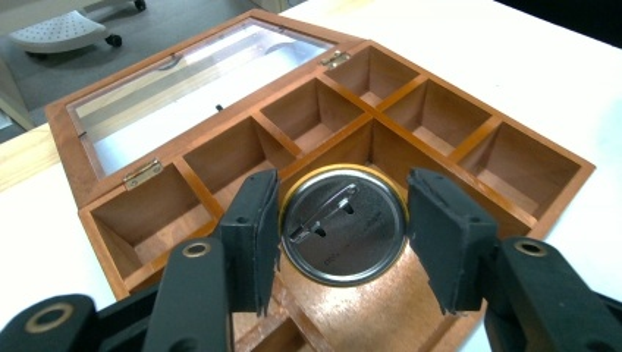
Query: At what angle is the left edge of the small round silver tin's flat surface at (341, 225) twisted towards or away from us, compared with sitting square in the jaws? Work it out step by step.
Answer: Normal (right, down, forward): (-0.03, 0.09, -1.00)
Line between the fingertips: (1.00, 0.00, 0.00)
Result: away by 2 deg
